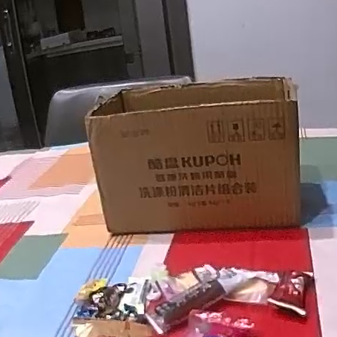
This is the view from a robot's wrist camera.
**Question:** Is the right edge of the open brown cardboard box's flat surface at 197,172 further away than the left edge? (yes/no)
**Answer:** No.

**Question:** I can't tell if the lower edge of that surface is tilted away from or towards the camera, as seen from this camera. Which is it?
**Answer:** Away from the camera.

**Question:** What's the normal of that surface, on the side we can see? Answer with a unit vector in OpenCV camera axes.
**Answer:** x=-0.19, y=0.39, z=-0.90

